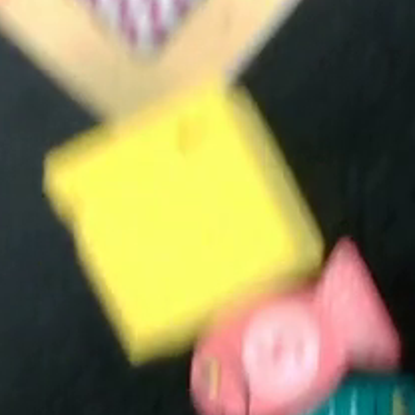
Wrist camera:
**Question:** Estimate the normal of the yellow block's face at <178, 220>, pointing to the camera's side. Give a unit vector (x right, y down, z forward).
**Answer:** [-0.21, -0.17, -0.96]

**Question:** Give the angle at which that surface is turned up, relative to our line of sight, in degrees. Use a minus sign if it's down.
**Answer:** 10

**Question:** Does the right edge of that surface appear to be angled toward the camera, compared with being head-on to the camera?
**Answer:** yep

